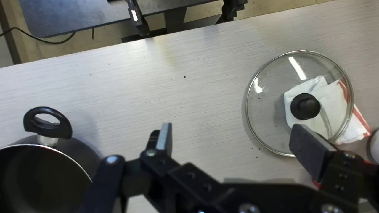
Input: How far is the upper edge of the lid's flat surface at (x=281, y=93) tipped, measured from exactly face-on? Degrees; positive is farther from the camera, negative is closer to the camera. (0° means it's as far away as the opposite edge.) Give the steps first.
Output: Normal (right, down, forward): [0.06, 0.17, -0.98]
Result: -7
